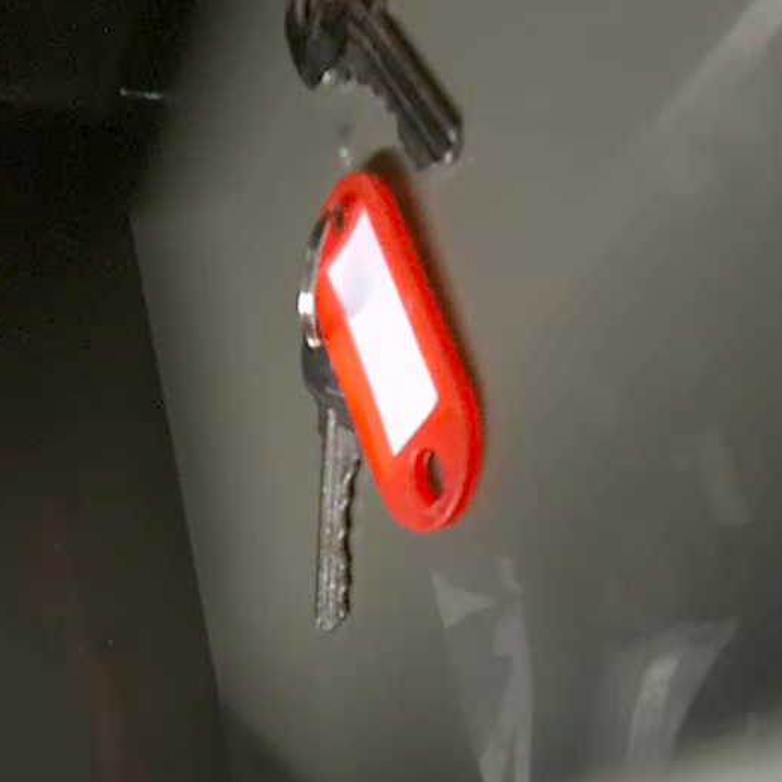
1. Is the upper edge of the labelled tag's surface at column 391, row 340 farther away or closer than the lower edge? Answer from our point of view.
closer
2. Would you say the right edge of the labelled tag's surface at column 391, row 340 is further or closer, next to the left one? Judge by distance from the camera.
closer
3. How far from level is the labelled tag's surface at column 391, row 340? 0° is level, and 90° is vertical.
13°
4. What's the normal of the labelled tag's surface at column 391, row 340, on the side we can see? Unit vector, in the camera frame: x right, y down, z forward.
[-0.77, 0.16, -0.62]
